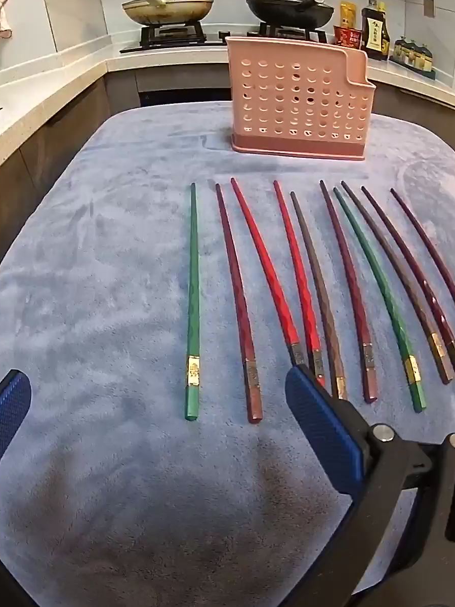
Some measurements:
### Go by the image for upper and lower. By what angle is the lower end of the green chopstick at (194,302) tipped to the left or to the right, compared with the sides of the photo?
0°

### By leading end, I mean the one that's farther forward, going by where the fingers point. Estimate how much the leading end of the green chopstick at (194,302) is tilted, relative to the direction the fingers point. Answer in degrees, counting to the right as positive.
6

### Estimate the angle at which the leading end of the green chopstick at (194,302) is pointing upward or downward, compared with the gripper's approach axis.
upward by 32°

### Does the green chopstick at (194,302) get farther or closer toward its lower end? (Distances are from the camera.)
closer

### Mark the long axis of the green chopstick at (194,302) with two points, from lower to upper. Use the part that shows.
(191,420) and (193,183)

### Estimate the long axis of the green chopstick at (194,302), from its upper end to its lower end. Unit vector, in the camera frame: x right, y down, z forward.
[0.06, 0.79, -0.61]

